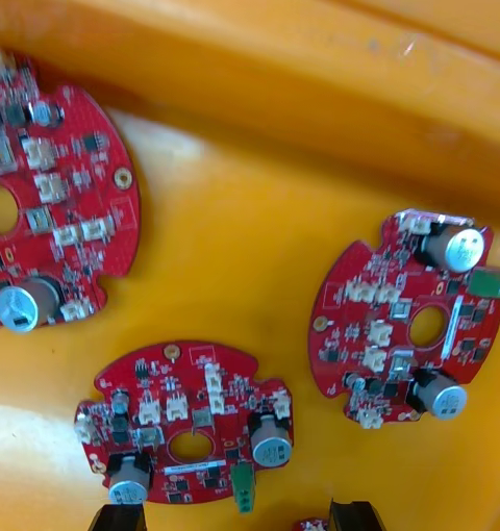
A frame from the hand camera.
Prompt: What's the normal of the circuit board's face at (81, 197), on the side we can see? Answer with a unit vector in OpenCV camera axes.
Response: (0.00, 0.17, -0.98)

